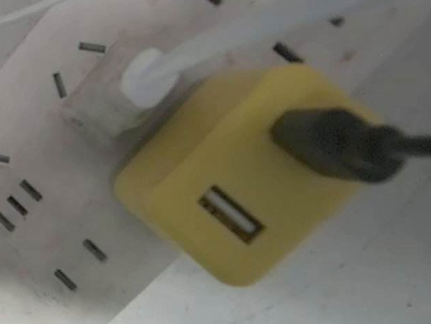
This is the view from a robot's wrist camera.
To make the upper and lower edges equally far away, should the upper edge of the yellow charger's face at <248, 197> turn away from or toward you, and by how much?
Turn it 3 deg away from me
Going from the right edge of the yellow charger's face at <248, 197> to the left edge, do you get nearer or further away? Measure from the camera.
Nearer
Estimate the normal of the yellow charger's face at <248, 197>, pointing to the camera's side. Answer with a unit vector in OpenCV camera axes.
(0.26, 0.00, -0.97)
